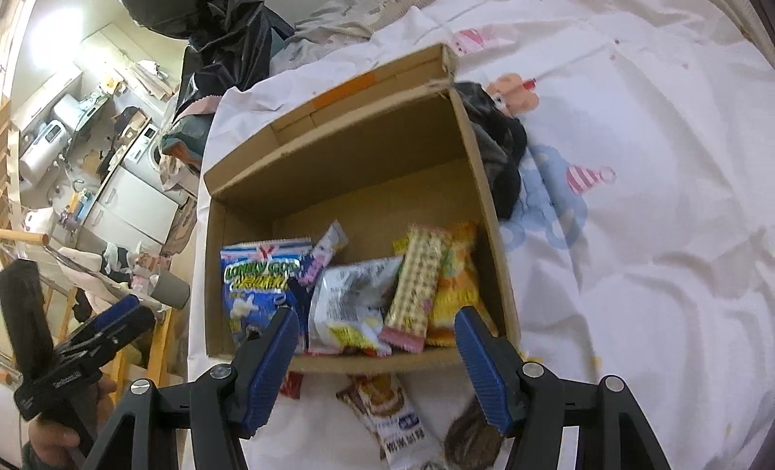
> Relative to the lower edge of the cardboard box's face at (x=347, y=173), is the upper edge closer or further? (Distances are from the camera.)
closer
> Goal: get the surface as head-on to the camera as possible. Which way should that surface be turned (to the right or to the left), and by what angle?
turn it left by 5°
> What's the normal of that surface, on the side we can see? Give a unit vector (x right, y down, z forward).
[0.10, 0.94, -0.33]
